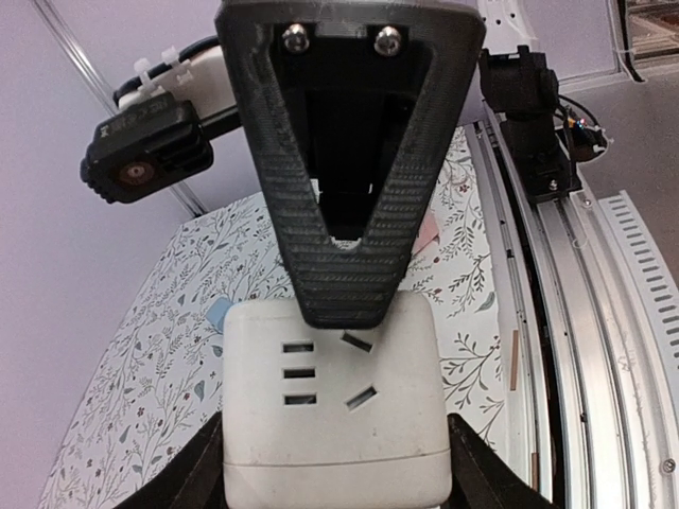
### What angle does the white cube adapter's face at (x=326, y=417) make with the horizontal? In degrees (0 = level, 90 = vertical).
35°

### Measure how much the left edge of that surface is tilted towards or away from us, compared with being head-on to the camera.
3° away

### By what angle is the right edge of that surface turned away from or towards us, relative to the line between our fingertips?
2° towards

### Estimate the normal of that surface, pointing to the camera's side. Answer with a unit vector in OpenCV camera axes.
[-0.02, -0.40, -0.92]

